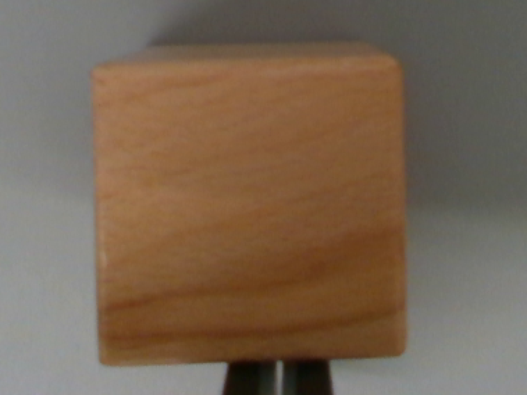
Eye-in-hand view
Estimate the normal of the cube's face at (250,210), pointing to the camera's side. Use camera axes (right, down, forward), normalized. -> (-0.02, 0.24, -0.97)
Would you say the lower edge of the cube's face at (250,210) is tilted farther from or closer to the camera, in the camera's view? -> Farther
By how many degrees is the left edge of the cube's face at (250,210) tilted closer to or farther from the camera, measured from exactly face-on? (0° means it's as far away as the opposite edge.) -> Farther by 2 degrees
